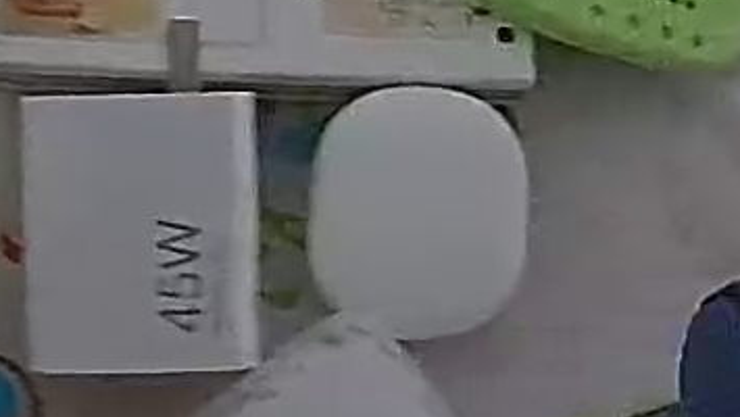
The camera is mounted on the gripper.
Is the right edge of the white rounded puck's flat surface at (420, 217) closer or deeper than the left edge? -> Deeper
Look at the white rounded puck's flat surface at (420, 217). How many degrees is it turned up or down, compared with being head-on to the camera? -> Up by 8 deg
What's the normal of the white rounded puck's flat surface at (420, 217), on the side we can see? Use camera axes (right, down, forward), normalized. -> [0.15, -0.14, -0.98]
